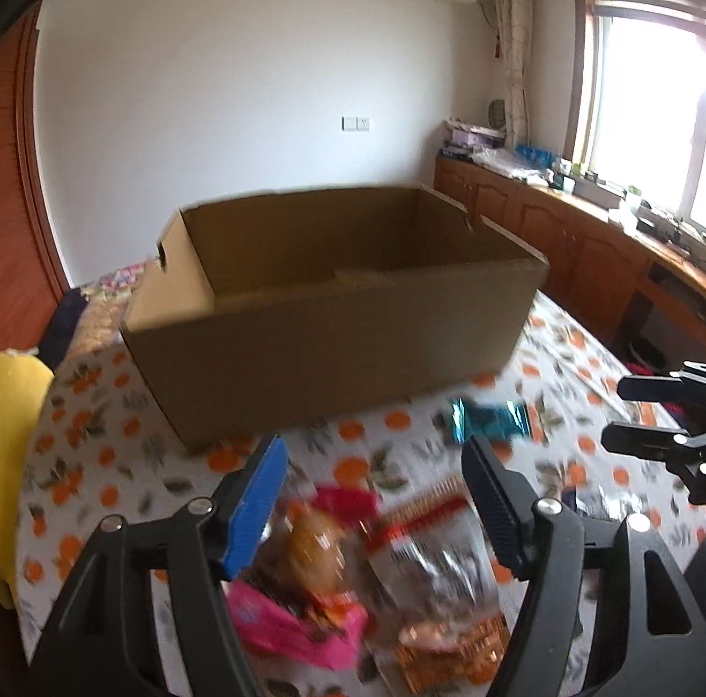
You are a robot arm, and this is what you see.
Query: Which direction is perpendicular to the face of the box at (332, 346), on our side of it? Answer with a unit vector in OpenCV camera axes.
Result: x=0.32, y=0.66, z=-0.68
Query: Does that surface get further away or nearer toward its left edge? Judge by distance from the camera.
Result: nearer
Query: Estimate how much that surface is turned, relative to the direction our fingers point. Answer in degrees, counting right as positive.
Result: 24
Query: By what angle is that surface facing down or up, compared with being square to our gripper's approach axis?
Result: 30° down
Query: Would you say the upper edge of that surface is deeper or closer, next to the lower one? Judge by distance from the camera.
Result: closer
